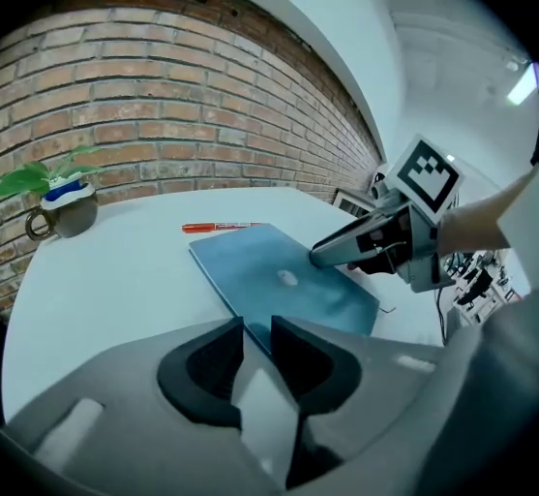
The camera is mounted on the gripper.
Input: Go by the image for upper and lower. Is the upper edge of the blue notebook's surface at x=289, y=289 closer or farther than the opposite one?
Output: Farther.
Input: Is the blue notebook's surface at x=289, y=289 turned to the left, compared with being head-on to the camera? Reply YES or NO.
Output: NO
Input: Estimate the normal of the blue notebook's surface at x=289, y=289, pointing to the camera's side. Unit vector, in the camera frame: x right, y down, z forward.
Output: x=0.15, y=-0.83, z=-0.54
